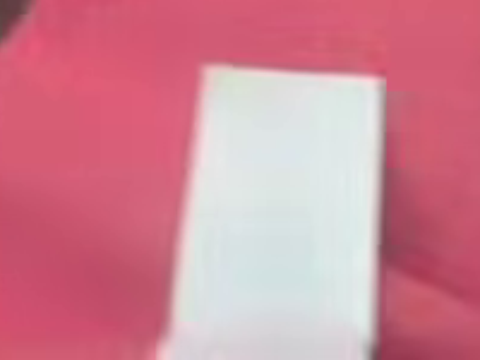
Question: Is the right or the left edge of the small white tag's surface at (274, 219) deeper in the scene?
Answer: Left.

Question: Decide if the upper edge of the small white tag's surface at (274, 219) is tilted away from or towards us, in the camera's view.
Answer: Away.

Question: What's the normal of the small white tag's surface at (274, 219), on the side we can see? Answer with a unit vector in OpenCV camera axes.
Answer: (-0.19, -0.28, -0.94)

